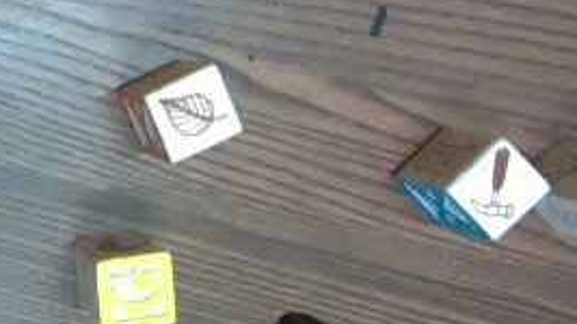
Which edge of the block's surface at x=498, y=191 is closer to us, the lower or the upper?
upper
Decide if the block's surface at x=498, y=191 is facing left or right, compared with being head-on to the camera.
right
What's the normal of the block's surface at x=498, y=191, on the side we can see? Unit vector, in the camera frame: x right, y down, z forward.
x=0.51, y=0.14, z=-0.85
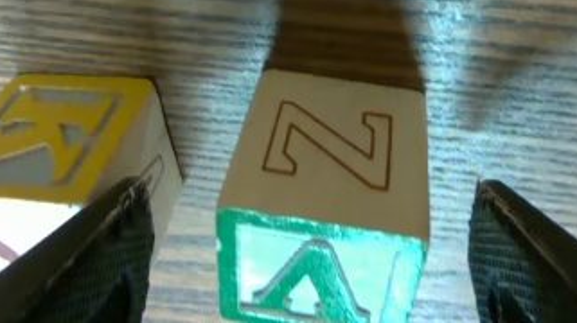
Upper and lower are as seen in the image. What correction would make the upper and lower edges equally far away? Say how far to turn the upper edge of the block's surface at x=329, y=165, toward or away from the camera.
turn it 40 degrees toward the camera
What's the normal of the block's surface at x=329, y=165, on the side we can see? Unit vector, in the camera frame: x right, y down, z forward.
x=0.05, y=-0.65, z=-0.76
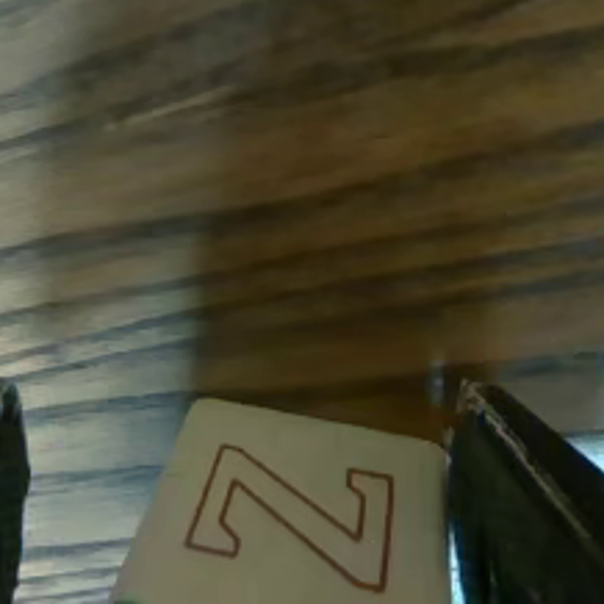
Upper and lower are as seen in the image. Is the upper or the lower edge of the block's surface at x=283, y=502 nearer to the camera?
lower
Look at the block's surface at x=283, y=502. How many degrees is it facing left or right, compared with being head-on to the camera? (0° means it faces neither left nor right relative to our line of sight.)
4 degrees right
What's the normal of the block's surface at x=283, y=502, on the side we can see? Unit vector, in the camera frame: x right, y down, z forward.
x=0.06, y=-0.86, z=-0.51
